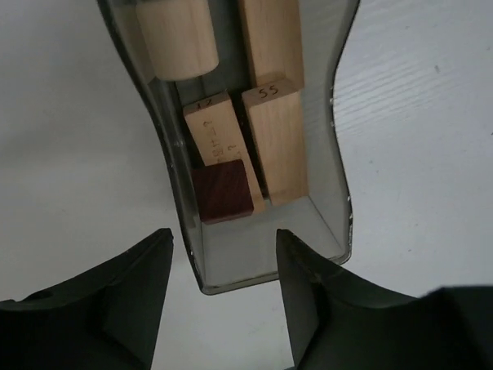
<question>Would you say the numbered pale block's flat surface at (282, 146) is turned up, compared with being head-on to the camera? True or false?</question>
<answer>false</answer>
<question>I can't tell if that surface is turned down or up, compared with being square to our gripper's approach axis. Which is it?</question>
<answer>up</answer>
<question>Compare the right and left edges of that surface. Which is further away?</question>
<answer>right</answer>
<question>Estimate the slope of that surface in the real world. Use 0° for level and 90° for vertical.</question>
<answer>5°</answer>
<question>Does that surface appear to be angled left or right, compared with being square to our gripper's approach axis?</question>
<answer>right</answer>
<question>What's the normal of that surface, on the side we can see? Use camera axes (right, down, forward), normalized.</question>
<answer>x=0.22, y=0.59, z=-0.78</answer>
